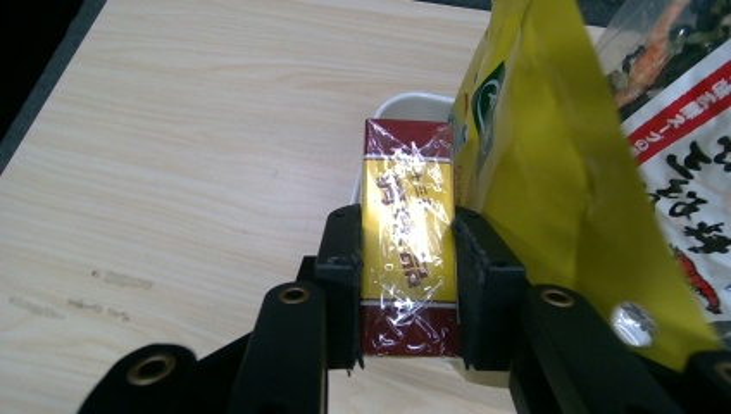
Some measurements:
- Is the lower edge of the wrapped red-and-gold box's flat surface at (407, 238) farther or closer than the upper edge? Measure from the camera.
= Closer.
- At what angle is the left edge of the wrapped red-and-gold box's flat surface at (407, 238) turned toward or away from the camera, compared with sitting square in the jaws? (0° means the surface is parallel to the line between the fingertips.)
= 2° away.
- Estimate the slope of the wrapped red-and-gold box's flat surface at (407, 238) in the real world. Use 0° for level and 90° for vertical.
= 4°.
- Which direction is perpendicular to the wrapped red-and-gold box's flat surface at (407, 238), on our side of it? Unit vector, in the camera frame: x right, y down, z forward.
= [-0.02, -0.26, -0.96]
